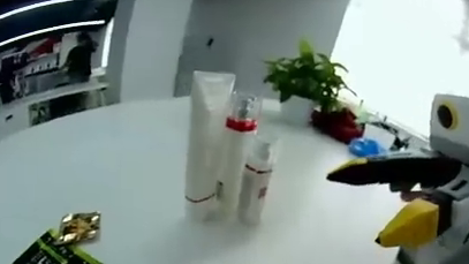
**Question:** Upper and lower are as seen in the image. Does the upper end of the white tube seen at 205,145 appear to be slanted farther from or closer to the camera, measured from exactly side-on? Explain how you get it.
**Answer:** Ends: upper 216,73; lower 198,219
Axis, lower to upper (right, down, forward): (0.15, -0.96, -0.23)
Result: Closer.

